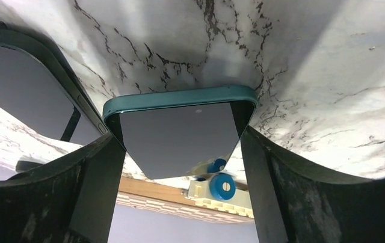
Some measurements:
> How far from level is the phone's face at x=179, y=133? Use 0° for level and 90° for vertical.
14 degrees
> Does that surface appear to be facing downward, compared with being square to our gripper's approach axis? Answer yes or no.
yes
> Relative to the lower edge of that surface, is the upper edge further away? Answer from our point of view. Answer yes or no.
no
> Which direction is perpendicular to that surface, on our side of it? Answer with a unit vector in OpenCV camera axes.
[0.09, 0.90, -0.42]
